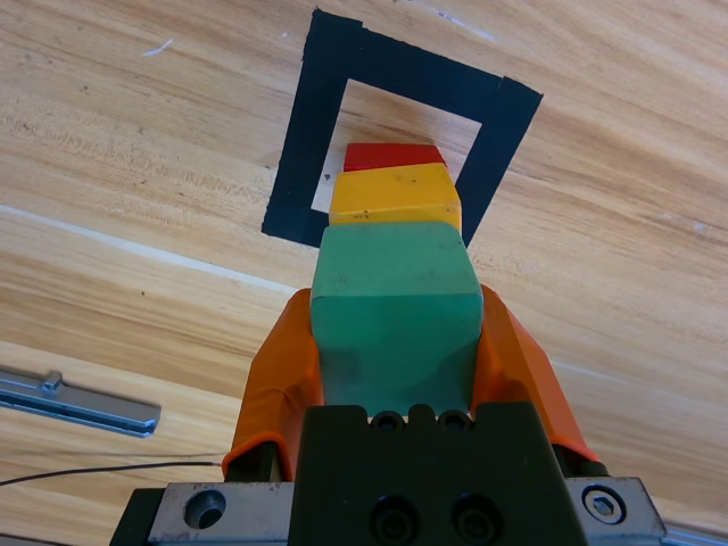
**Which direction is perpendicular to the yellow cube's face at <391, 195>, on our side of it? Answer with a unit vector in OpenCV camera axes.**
(-0.13, -0.85, -0.51)

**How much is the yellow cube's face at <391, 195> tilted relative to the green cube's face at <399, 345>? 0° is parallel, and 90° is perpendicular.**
87 degrees

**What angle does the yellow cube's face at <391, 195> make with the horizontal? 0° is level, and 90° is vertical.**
89 degrees

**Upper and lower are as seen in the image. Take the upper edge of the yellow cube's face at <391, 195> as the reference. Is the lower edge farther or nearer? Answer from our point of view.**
Nearer

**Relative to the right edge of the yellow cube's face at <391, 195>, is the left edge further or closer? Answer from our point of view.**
Further

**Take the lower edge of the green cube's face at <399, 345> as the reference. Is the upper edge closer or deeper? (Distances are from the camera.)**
Closer

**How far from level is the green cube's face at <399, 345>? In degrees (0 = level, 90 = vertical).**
2 degrees

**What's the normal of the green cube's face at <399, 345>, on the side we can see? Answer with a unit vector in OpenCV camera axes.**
(-0.02, 0.46, -0.89)

